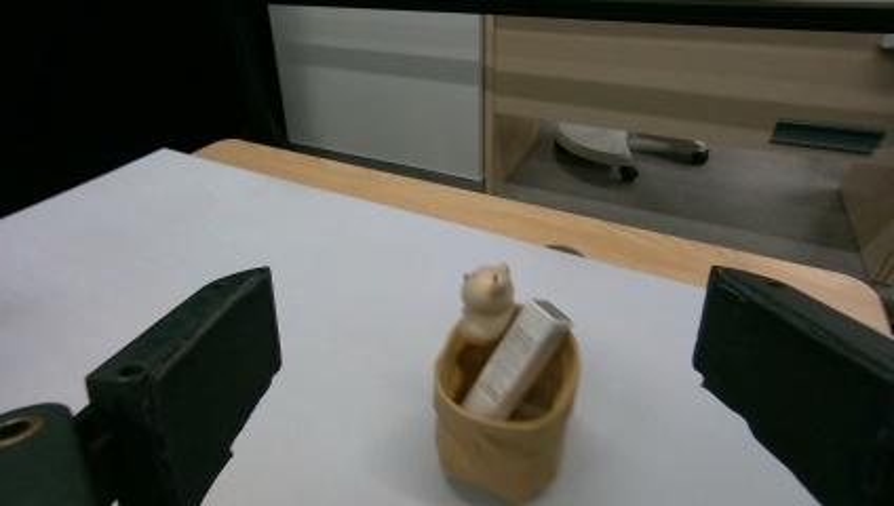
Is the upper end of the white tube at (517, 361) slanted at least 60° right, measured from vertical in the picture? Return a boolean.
false
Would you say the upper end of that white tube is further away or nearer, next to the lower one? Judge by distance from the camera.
nearer
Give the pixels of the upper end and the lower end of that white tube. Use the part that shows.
(556, 306) and (477, 418)
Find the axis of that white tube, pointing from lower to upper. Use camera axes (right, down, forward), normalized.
(0.52, -0.83, -0.19)
